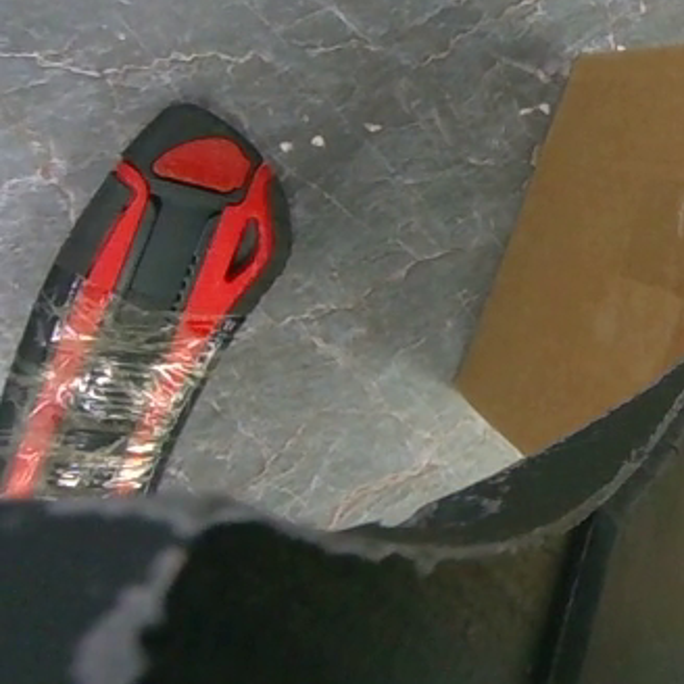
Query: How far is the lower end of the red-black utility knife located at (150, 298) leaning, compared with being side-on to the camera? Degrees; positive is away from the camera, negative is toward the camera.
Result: 8
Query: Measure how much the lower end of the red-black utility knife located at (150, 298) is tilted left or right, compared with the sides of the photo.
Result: 26° left
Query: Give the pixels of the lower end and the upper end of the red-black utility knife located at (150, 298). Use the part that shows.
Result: (50, 501) and (236, 120)
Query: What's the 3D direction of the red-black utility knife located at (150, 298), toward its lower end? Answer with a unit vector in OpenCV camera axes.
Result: (-0.33, 0.94, 0.12)
